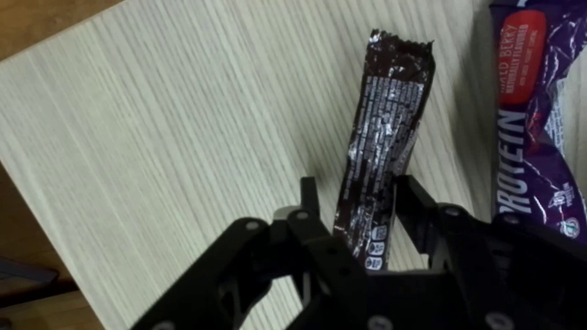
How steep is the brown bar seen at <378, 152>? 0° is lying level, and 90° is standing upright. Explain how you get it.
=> Ends: upper <407, 31>; lower <350, 264>
Axis, lower to upper (right, down, forward): (0.16, -0.95, -0.29)
Up: (-0.13, 0.29, -0.95)
Result: 1 degree
